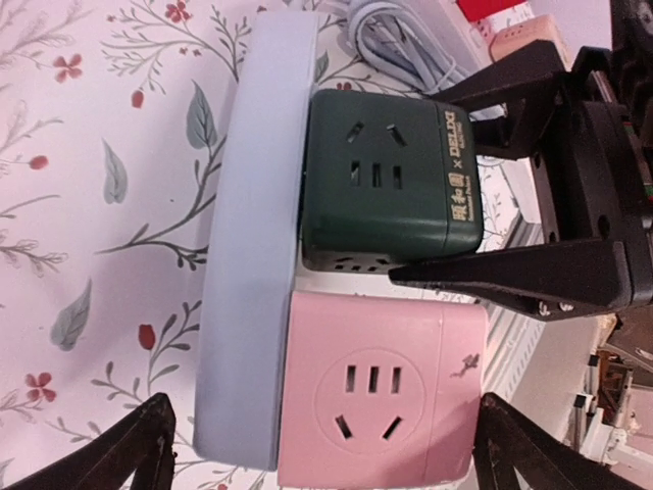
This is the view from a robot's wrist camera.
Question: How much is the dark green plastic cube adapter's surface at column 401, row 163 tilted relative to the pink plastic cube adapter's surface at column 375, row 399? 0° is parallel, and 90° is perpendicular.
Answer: 3 degrees.

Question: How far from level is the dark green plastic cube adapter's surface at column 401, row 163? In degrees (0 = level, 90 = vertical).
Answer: 35 degrees.

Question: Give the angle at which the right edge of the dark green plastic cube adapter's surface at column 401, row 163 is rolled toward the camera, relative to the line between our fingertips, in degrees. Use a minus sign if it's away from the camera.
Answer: -3

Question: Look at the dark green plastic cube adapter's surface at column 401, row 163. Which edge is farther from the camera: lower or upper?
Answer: Upper.

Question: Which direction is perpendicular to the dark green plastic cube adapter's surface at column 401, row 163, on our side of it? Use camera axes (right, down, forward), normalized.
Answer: (0.05, -0.24, -0.97)

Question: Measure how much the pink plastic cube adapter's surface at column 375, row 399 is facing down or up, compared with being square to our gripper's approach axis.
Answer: Up by 37 degrees.

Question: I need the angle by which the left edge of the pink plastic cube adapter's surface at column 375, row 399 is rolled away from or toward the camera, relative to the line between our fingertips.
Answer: Toward by 4 degrees.

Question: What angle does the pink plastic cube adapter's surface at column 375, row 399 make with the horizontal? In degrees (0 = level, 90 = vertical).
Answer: 33 degrees.

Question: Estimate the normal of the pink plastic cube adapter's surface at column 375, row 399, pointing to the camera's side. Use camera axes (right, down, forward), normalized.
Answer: (0.07, -0.20, -0.98)

